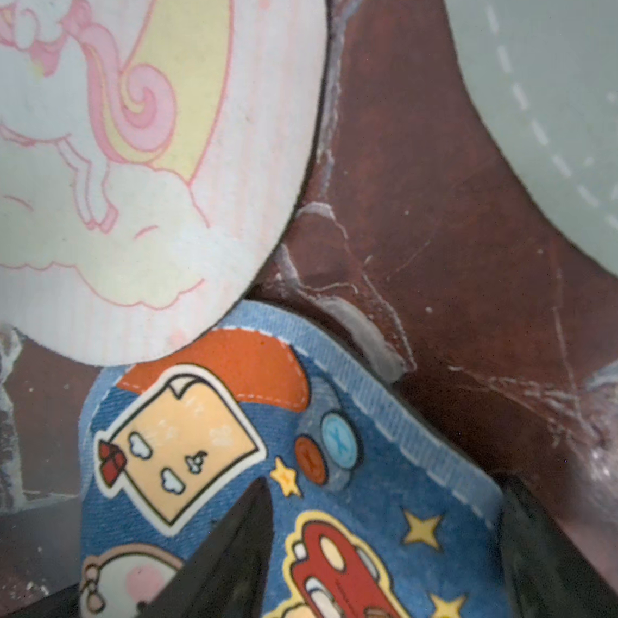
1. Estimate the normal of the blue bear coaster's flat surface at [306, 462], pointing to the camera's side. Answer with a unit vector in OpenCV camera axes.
x=-0.51, y=0.15, z=-0.85
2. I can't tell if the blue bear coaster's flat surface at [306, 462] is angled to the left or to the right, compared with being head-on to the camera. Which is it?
to the left
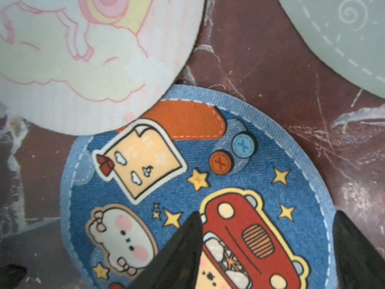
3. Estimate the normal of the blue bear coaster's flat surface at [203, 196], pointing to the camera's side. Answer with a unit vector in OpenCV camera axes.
x=-0.45, y=0.32, z=-0.83
